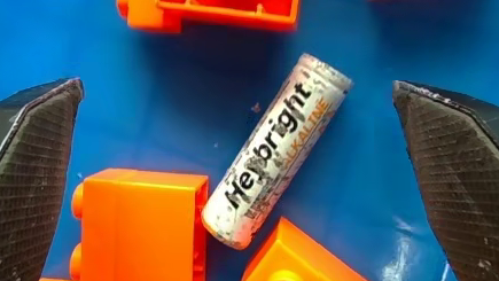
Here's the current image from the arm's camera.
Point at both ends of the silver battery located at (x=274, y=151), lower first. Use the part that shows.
(x=219, y=240) and (x=328, y=65)
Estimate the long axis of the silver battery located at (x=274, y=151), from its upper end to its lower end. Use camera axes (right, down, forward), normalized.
x=-0.53, y=0.84, z=0.14
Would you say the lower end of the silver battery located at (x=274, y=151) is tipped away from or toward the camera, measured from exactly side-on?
away
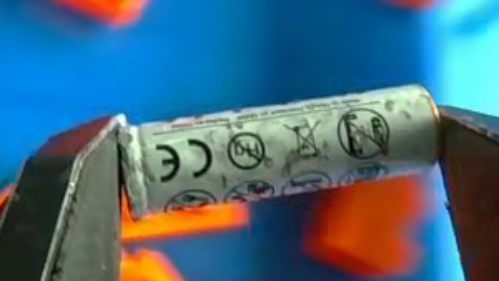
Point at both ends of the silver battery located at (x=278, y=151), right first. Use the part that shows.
(x=439, y=126) and (x=124, y=174)
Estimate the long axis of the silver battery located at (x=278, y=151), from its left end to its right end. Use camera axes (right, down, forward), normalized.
x=0.99, y=-0.15, z=0.08
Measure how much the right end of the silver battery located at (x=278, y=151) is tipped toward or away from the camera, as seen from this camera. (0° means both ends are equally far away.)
8 degrees away
